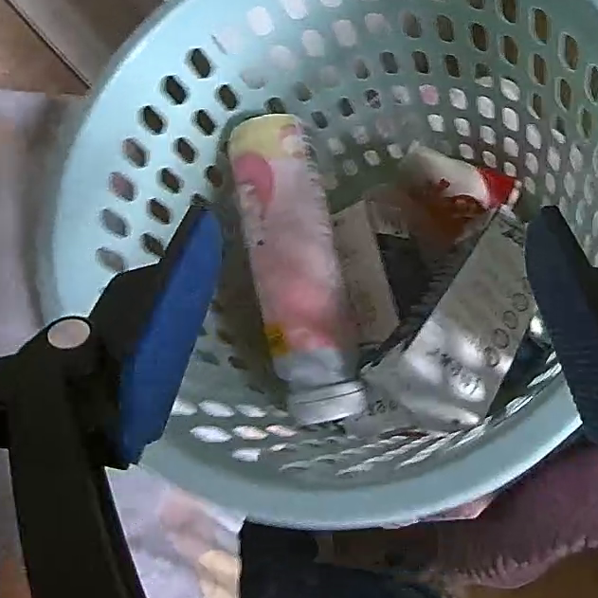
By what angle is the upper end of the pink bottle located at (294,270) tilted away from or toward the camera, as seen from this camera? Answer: Away from the camera by 8°.
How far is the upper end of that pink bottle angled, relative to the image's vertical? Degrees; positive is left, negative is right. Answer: 13
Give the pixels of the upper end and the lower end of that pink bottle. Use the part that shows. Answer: (262,115) and (332,422)
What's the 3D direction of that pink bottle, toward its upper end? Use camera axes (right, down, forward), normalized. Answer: (-0.21, -0.97, 0.09)
